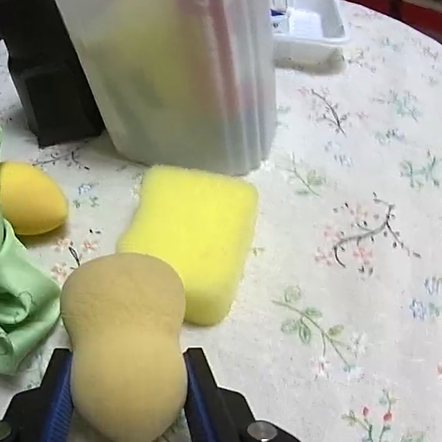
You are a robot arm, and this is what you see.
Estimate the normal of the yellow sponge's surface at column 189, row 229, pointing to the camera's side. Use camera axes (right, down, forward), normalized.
(-0.05, -0.63, -0.77)

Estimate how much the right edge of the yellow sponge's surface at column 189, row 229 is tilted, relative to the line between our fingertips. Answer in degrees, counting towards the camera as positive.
15

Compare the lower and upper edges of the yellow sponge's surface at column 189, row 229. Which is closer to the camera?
Lower

